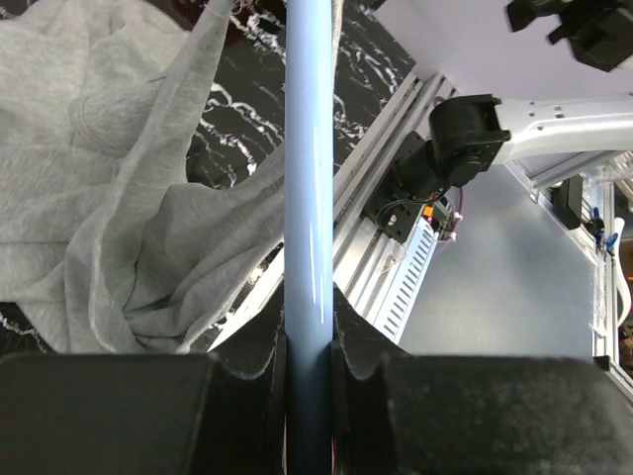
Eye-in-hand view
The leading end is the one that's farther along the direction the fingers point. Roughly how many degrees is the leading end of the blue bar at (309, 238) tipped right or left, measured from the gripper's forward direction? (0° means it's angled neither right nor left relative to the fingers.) left by 1°
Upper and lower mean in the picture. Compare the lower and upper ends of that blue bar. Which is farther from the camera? upper
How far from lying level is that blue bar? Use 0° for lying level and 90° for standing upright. 15°
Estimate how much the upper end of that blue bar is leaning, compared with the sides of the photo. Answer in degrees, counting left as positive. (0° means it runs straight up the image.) 0
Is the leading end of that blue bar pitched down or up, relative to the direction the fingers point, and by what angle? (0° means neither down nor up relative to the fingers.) up by 35°
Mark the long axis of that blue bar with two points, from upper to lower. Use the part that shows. (309, 0) and (309, 474)
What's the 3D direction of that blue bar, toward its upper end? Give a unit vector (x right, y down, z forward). [0.00, -0.99, 0.11]
